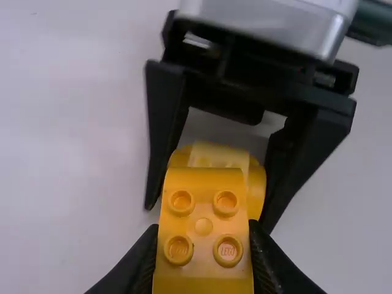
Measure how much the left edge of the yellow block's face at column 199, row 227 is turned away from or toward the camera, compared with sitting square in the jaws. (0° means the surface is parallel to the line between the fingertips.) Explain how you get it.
Normal (right, down, forward): [-0.03, -0.53, -0.85]
Line between the fingertips: [1.00, -0.01, -0.03]
Result: 0°
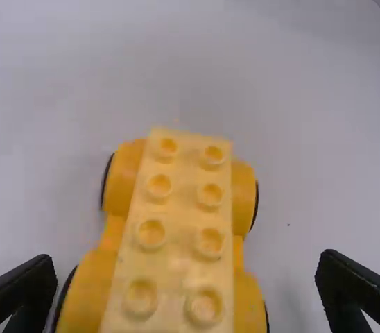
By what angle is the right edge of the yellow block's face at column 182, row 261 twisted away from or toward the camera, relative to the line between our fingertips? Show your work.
Normal (right, down, forward): [0.13, -0.61, -0.78]
Line between the fingertips: [1.00, -0.01, 0.02]
Result: away by 7°
